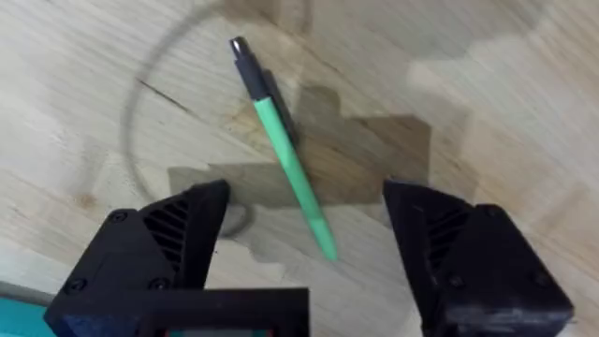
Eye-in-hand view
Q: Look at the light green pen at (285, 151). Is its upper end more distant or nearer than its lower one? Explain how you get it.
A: Ends: upper (235, 38); lower (334, 260)
Axis, lower to upper (right, down, forward): x=-0.37, y=-0.85, z=-0.37
Result: Nearer
